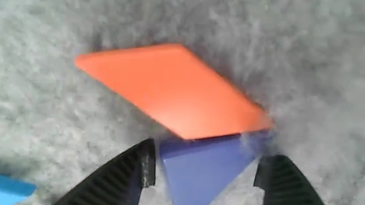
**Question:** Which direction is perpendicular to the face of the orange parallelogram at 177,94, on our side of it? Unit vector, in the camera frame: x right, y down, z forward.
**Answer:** [0.03, 0.55, -0.83]

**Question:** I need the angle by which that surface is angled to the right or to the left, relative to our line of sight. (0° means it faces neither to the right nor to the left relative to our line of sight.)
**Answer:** 1° right

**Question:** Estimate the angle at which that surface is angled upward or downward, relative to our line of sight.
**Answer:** 32° down

